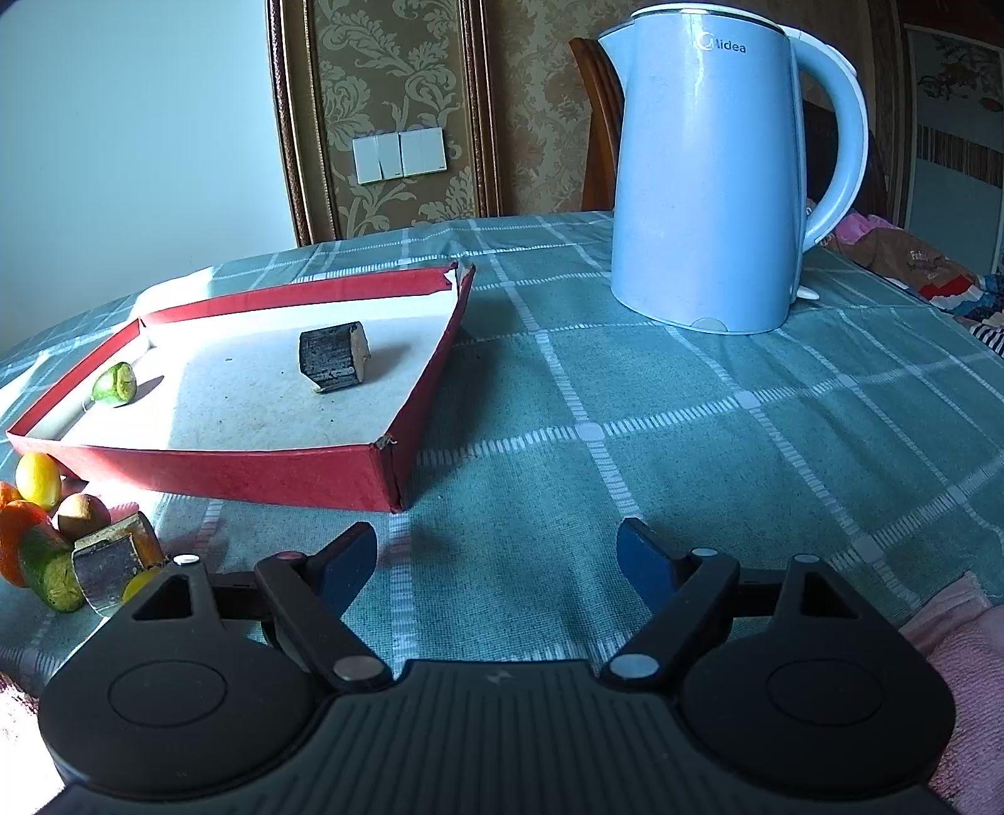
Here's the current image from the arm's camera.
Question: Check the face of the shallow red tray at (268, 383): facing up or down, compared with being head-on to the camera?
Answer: Up.

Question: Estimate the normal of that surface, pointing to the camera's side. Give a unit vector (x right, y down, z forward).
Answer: (-0.07, -0.80, -0.60)

